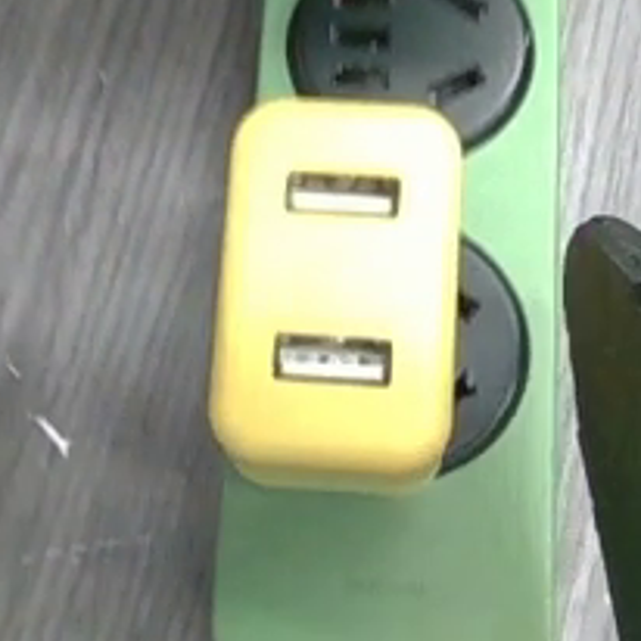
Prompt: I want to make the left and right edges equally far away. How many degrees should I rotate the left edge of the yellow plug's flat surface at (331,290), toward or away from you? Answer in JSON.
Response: {"turn": "toward", "degrees": 1}

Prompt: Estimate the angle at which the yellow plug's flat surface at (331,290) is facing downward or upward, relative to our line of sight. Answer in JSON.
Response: {"direction": "up", "degrees": 8}

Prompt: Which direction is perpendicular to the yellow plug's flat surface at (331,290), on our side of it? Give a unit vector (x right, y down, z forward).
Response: (-0.02, -0.12, -0.99)

